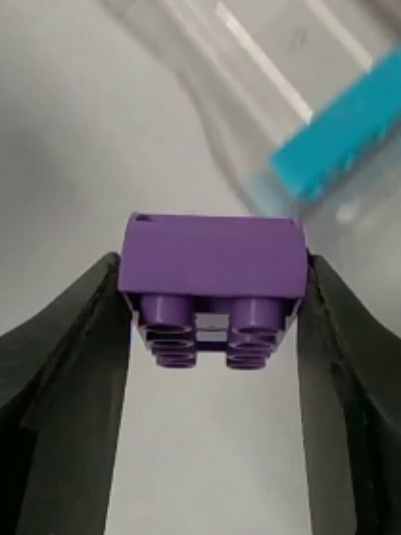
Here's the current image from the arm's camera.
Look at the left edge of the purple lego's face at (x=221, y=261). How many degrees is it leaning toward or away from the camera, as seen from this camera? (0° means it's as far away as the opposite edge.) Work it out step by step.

Normal (right, down, forward): (-0.03, -0.49, -0.87)
Result: 1° away from the camera

